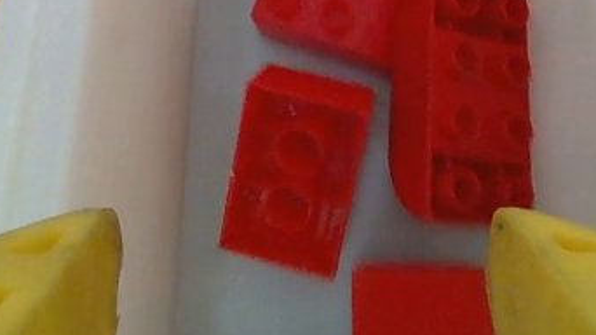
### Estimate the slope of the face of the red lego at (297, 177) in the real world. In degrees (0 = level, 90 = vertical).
5°

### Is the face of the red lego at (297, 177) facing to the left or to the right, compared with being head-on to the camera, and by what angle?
6° left

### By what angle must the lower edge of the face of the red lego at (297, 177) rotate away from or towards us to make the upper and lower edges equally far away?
turn it 2° away from us

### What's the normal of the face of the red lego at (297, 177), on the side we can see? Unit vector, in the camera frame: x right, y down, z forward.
(-0.10, -0.04, -0.99)

